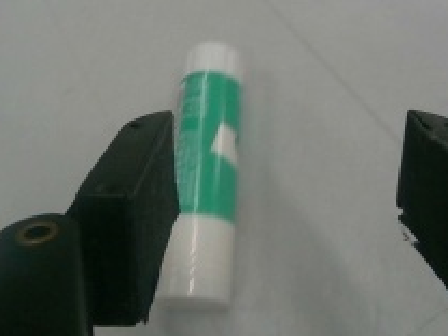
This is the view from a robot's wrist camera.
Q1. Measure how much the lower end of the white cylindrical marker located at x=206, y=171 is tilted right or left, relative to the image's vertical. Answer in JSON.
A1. {"direction": "left", "degrees": 4}

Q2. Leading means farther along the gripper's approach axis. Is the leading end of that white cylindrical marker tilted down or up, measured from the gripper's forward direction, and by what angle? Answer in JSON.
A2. {"direction": "up", "degrees": 43}

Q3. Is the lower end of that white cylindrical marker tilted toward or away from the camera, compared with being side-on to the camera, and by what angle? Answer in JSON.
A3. {"direction": "toward", "degrees": 25}

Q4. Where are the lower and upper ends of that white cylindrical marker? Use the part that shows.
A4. x=196, y=308 and x=216, y=43

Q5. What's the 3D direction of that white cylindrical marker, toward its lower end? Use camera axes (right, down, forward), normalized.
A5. [-0.05, 0.92, -0.40]

